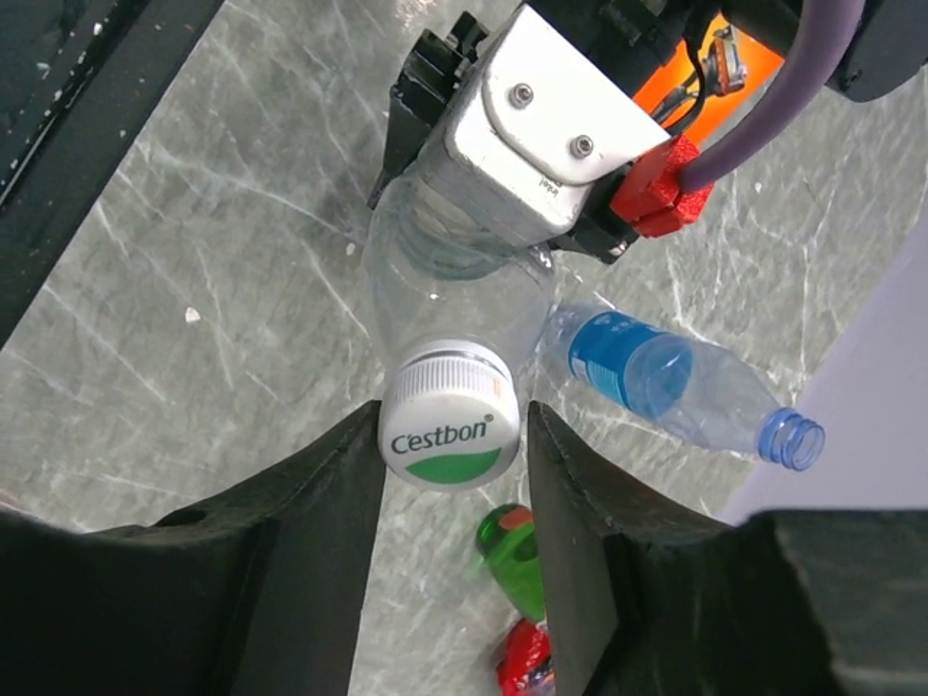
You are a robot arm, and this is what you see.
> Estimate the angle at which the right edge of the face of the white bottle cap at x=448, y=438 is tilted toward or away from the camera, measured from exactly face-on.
4 deg away from the camera
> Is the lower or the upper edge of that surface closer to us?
the upper edge
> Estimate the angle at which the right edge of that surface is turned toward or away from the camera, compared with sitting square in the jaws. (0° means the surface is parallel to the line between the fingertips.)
6 deg away from the camera
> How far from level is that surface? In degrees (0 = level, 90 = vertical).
25 deg
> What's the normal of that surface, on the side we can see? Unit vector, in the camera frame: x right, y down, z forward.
x=0.07, y=0.56, z=-0.83
